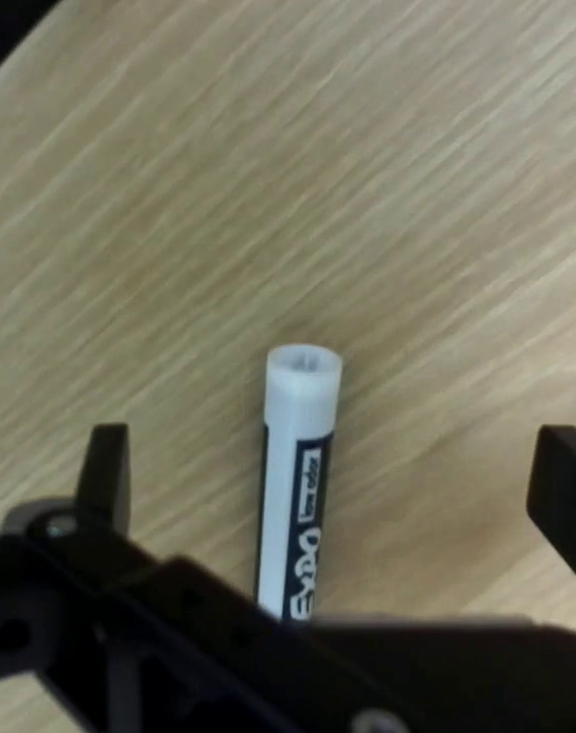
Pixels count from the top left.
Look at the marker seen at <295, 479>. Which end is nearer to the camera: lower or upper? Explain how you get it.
Ends: upper <307, 344>; lower <282, 620>
Axis, lower to upper (right, down, forward): x=0.07, y=-0.93, z=-0.37
Result: the upper end
